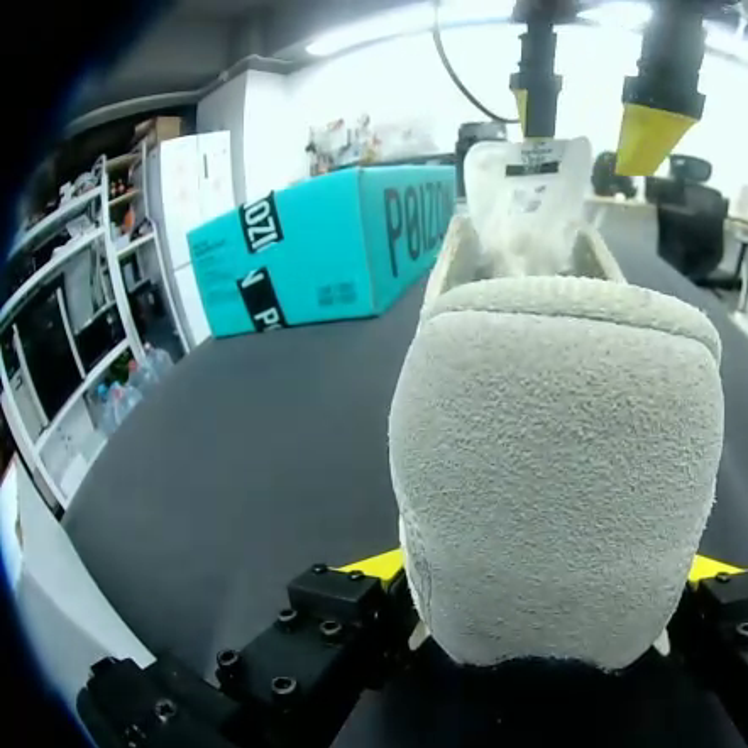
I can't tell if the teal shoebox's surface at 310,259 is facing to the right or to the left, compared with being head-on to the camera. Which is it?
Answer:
to the left
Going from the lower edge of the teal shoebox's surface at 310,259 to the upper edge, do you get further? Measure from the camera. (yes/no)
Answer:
no
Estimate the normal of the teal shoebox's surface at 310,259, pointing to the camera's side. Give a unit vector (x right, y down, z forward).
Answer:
x=-0.33, y=0.55, z=-0.77
